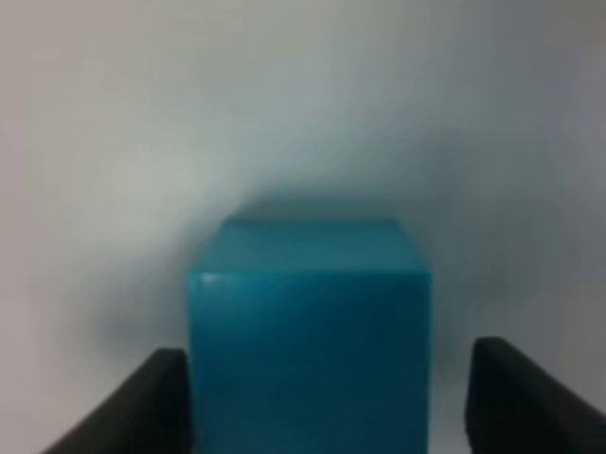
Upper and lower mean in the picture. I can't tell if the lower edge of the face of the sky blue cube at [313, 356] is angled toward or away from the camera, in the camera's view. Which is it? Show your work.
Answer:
Normal (right, down, forward): x=0.01, y=0.18, z=-0.98
Result: away
